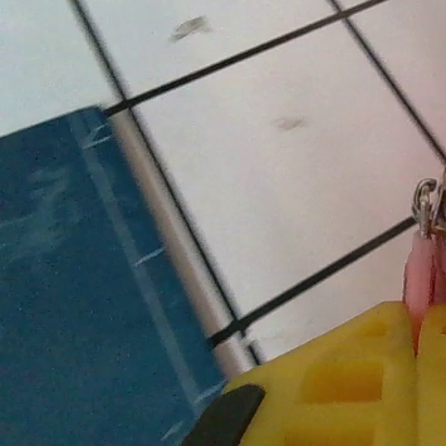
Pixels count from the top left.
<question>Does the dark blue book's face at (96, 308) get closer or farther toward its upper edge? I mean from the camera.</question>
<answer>Farther</answer>
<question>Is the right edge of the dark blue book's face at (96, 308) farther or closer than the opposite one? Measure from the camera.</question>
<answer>Closer</answer>
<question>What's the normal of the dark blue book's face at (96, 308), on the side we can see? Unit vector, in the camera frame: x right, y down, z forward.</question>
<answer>x=-0.16, y=-0.31, z=-0.94</answer>
